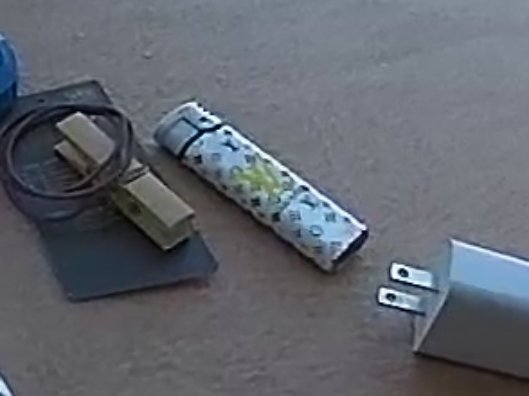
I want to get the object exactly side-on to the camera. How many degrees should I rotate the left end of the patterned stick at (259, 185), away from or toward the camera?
Turn it toward the camera by 18°
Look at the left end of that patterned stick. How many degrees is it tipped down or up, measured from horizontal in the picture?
Up by 37°
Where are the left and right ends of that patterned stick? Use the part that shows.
(162, 113) and (354, 257)
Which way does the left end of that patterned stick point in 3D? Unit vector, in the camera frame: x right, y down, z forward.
x=-0.77, y=-0.57, z=0.30
